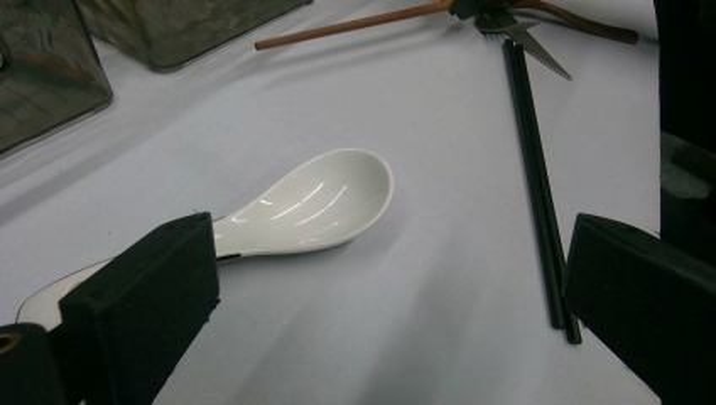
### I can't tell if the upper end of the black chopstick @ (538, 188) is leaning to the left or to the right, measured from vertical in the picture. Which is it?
left

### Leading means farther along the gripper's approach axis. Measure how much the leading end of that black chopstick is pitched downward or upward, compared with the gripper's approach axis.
up by 33 degrees

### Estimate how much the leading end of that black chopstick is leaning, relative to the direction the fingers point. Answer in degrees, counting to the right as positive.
12

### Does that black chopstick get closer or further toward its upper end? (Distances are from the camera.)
further

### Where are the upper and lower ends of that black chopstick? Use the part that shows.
(511, 39) and (565, 343)

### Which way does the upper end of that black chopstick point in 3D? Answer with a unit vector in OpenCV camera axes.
[0.18, -0.75, 0.63]

